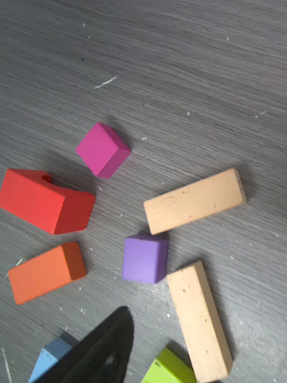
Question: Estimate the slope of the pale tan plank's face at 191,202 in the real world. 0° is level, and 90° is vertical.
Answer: 1°.

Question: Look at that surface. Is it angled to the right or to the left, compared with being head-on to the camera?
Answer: Left.

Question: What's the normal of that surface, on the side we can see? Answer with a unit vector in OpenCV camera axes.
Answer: x=-0.57, y=0.00, z=-0.82

